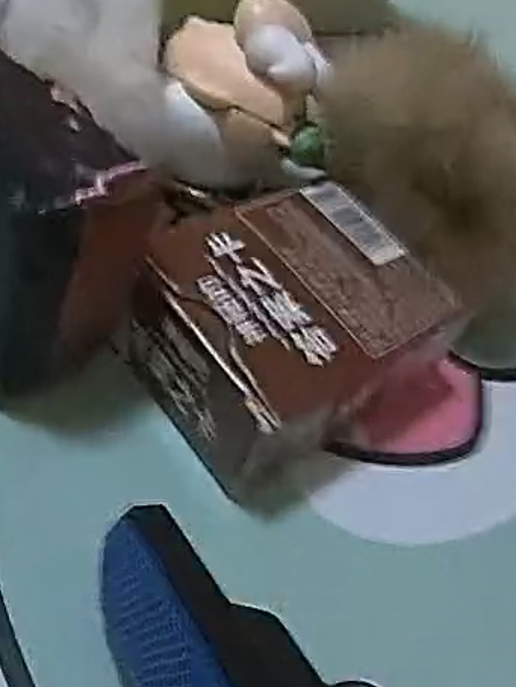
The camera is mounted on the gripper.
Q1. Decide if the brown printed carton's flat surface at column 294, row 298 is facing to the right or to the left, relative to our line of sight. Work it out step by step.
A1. Normal (right, down, forward): (0.37, -0.64, -0.67)
Result: Right

